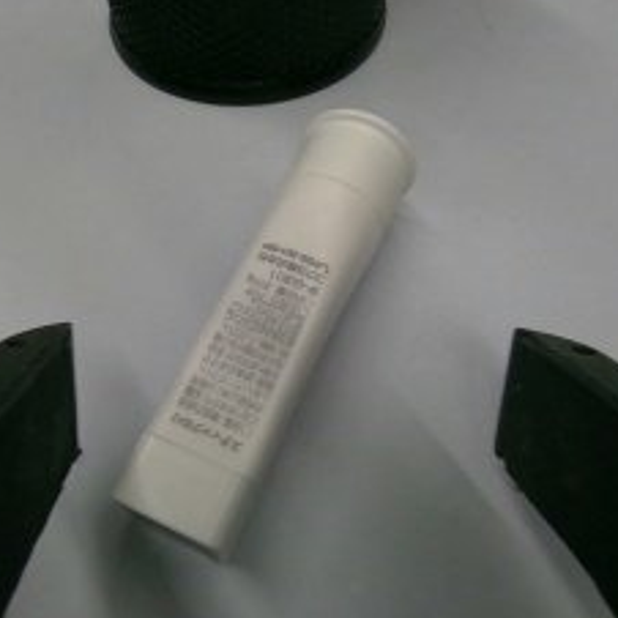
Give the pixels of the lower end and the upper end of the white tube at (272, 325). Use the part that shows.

(162, 526) and (383, 121)

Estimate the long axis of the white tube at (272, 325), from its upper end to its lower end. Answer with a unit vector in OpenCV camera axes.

(-0.41, 0.80, -0.44)

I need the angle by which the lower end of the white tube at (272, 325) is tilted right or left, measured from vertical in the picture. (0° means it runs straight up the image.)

29 degrees left

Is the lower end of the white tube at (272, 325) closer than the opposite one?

Yes

